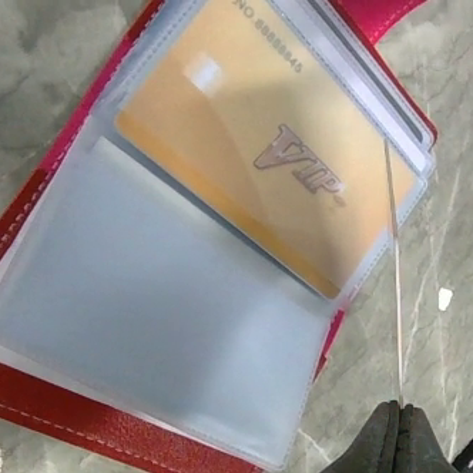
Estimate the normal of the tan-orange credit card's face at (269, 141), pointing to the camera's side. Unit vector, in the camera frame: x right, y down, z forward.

(0.40, 0.14, -0.91)

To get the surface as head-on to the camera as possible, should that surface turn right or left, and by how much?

Turn it left by 26°

